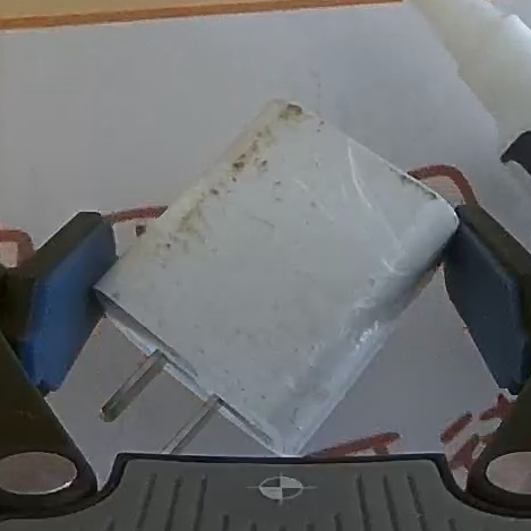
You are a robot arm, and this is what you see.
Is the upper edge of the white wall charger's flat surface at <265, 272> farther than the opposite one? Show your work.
Normal (right, down, forward): x=-0.01, y=-0.32, z=-0.95
Result: yes
